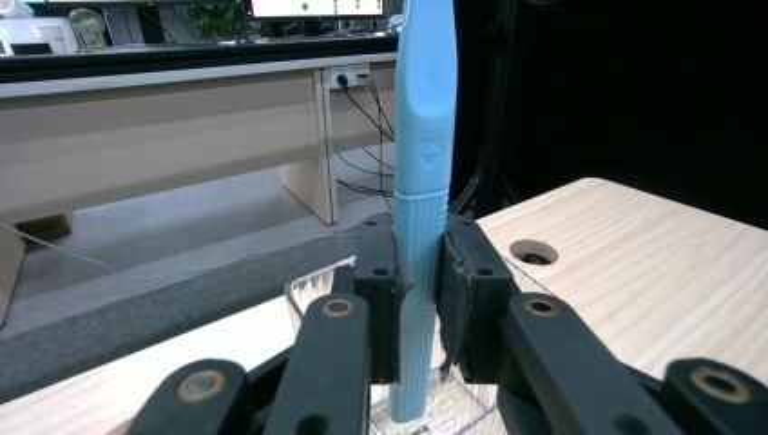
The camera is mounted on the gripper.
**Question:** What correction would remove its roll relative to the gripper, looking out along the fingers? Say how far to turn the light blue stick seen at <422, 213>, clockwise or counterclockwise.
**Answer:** 0 degrees

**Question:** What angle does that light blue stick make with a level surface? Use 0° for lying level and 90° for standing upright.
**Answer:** 83 degrees

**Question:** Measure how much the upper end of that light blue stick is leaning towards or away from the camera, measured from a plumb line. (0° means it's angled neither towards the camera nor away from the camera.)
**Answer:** 7 degrees away

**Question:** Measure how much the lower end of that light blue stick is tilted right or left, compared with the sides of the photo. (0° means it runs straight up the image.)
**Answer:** 2 degrees left

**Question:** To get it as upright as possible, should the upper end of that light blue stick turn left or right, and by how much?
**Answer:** turn it 1 degree right

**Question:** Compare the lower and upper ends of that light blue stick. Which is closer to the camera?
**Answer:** upper

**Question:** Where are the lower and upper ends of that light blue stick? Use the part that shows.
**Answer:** <415, 422> and <428, 0>

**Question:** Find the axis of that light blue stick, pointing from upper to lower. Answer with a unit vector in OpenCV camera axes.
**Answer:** x=0.01, y=0.93, z=0.37

